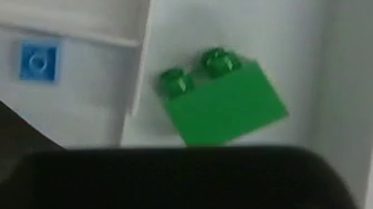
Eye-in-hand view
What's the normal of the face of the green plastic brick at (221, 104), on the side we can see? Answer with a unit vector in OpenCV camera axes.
[0.12, 0.16, -0.98]

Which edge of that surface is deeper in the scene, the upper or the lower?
Lower

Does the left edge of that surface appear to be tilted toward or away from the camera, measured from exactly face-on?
Toward

